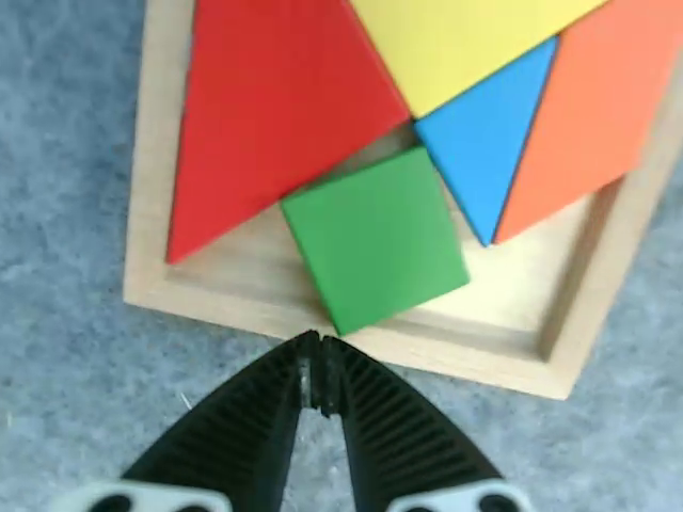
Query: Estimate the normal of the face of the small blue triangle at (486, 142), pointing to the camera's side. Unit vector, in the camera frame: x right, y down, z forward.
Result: [-0.03, 0.31, -0.95]
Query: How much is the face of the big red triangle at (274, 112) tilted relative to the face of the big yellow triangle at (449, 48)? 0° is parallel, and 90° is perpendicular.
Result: 2 degrees
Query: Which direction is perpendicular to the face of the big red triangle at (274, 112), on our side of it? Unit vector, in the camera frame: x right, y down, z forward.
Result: [-0.06, 0.32, -0.95]
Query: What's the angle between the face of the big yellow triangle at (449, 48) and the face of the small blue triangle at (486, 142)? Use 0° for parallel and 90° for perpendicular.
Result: 1 degree
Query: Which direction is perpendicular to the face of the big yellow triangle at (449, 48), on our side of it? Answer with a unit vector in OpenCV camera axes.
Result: [-0.03, 0.29, -0.96]
